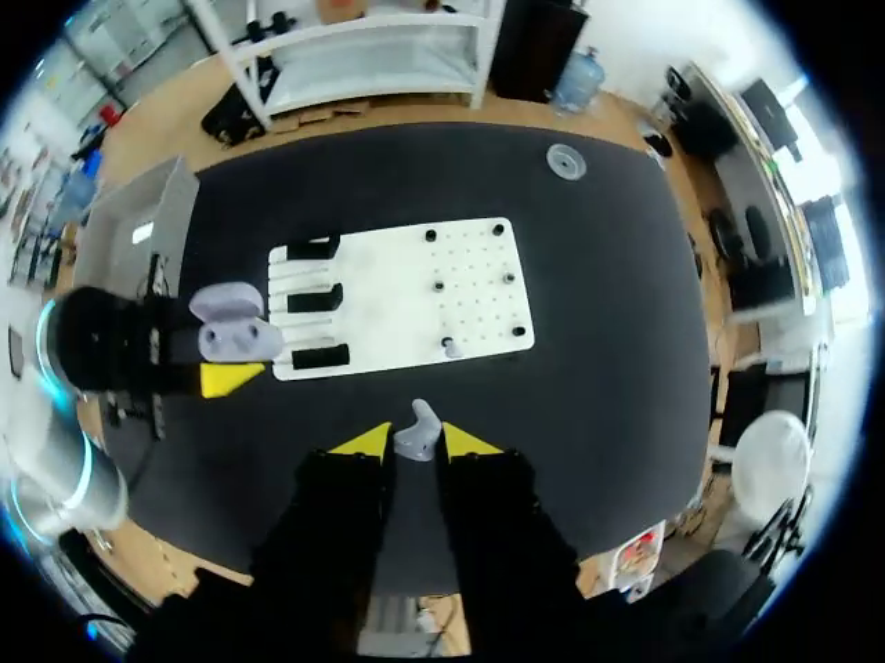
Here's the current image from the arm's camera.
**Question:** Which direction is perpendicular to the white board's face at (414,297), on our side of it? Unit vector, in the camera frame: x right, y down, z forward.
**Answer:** x=0.08, y=-0.10, z=-0.99

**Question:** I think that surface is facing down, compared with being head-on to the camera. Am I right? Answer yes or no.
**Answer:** No.

